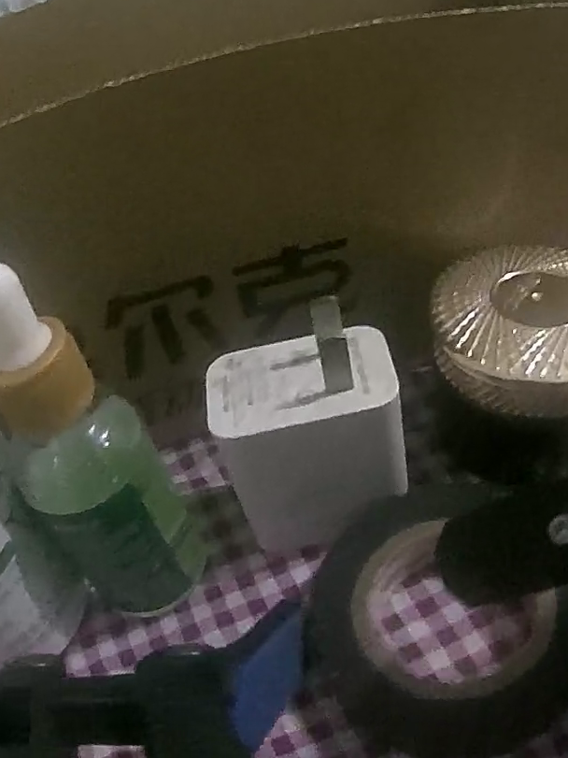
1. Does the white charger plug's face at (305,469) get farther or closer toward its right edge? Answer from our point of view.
farther
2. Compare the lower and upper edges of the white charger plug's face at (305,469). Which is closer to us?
upper
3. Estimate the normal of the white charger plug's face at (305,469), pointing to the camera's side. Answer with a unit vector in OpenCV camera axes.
(0.15, 0.66, -0.74)
